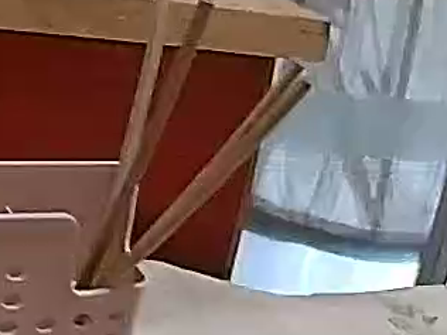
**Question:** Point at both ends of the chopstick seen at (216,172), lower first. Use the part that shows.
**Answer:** (123,270) and (306,71)

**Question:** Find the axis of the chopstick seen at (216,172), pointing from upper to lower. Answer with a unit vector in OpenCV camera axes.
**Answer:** (-0.62, 0.65, 0.44)

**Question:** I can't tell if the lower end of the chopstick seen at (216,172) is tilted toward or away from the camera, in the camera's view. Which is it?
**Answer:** away from the camera

